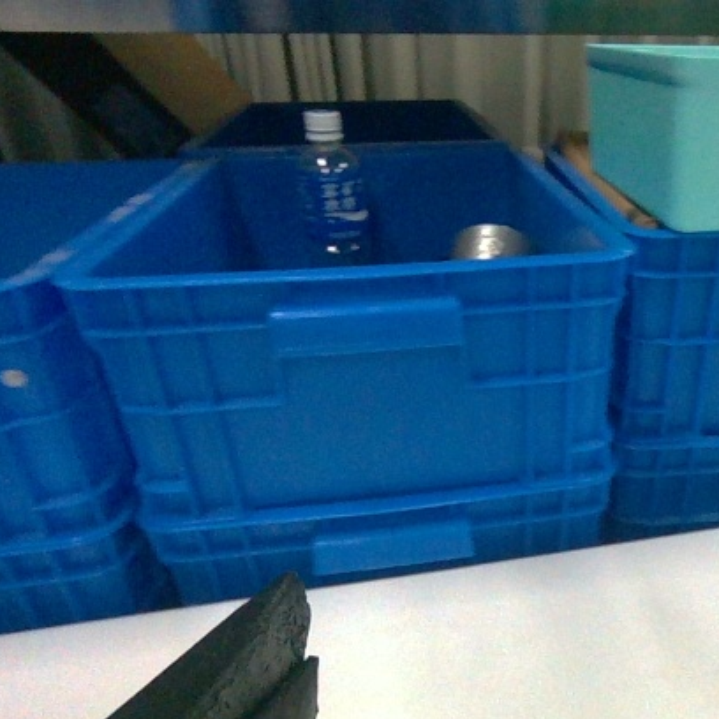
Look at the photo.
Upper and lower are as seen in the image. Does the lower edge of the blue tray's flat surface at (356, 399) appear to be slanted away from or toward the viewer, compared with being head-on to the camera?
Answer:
Away.
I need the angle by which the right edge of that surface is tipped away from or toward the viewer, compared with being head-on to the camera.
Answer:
Toward by 1 degree.
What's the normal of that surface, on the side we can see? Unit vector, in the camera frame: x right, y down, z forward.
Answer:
(-0.01, 0.44, -0.90)
